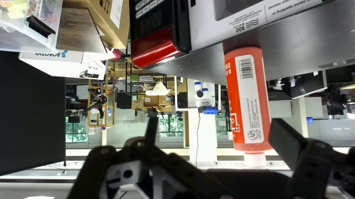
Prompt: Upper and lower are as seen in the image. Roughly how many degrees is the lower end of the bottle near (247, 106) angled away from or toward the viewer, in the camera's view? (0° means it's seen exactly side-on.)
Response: 6 deg toward

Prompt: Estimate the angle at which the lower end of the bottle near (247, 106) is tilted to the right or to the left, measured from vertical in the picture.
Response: 6 deg right

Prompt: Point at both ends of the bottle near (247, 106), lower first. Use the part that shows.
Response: (253, 167) and (241, 48)

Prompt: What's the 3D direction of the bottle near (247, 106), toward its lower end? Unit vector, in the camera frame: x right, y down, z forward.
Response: [0.04, 0.99, -0.16]

